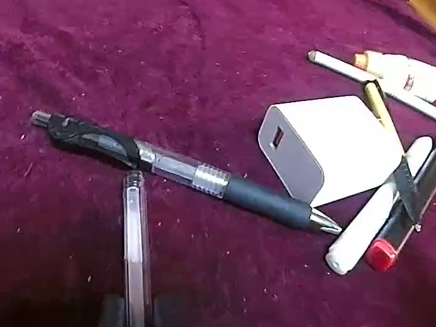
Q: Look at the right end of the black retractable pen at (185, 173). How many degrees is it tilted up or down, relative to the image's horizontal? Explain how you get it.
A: Ends: right (339, 231); left (30, 120)
Result: 20° down.
